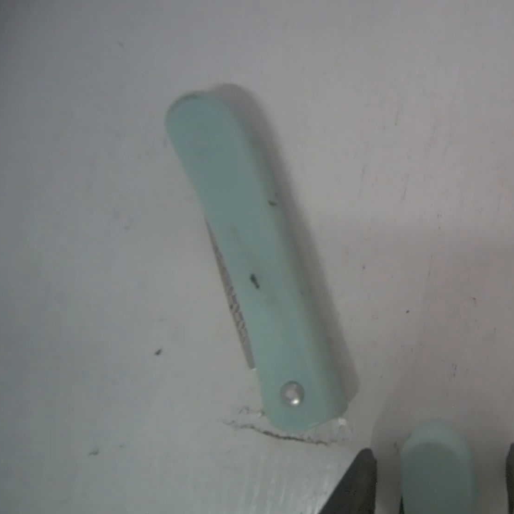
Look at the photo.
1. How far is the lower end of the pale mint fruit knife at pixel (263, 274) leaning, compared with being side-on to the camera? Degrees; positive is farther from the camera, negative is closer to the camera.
-13
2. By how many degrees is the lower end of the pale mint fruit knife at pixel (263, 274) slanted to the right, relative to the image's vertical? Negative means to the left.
17
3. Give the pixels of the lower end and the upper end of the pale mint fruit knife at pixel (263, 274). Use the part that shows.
(312, 430) and (207, 91)
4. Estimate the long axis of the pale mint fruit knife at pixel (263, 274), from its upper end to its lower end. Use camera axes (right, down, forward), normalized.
(0.26, 0.94, -0.24)
